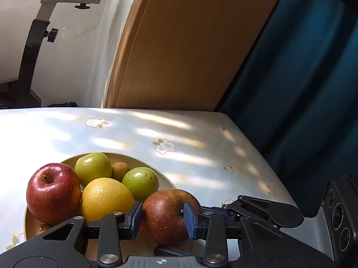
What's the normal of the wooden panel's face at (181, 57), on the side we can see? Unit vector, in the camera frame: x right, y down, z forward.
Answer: (0.41, 0.69, -0.60)
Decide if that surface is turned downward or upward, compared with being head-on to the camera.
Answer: Down.
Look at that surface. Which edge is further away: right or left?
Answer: Right.
